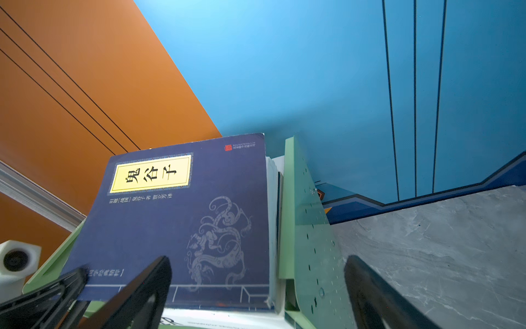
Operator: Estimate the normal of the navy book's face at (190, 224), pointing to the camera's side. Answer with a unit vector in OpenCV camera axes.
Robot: [-0.21, -0.48, -0.85]
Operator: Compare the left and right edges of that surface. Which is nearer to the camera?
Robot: right
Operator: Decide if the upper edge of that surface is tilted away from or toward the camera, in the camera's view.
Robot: away
